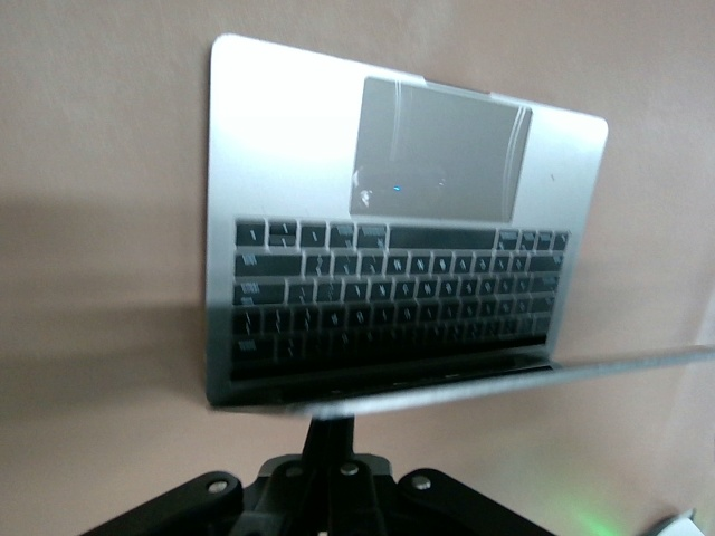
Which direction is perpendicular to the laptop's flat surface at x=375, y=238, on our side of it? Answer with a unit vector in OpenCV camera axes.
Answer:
x=0.41, y=0.27, z=-0.87
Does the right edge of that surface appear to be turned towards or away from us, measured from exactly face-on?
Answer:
away
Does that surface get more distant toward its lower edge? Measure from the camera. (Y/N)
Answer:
Y
